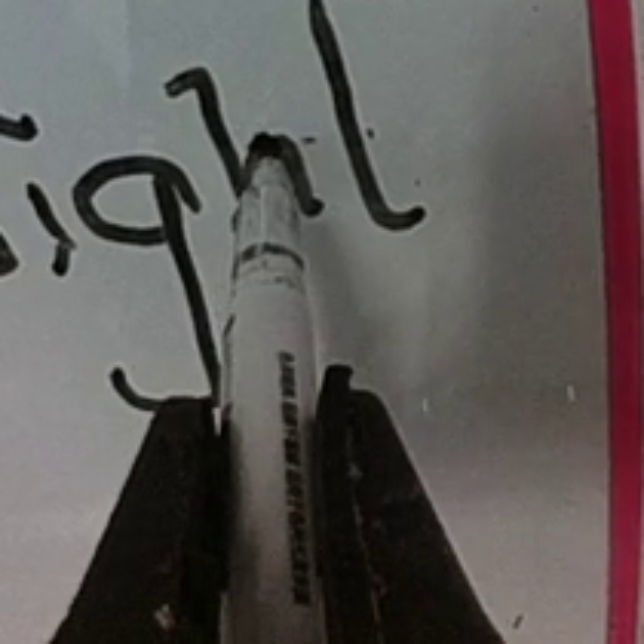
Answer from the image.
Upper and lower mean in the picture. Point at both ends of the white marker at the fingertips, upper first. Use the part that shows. (265, 136) and (276, 643)
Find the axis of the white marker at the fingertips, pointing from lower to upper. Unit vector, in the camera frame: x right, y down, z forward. (-0.06, -0.56, 0.82)
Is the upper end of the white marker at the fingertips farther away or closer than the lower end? Farther away.
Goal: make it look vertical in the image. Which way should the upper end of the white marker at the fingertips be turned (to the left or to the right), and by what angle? Turn it 1 deg right.
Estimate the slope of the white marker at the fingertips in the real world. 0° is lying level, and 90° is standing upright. 28 deg.
